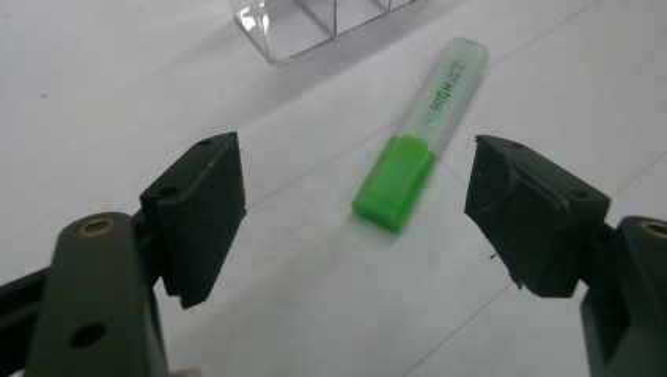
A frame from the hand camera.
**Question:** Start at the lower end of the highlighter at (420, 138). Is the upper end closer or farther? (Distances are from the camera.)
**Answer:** farther

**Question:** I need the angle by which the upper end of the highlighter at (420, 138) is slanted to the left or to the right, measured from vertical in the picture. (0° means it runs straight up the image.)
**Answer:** to the right by 29 degrees

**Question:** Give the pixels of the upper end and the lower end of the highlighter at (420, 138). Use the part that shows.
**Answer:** (473, 41) and (374, 223)

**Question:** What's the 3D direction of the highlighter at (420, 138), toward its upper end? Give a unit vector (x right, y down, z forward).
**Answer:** [0.49, -0.79, 0.37]

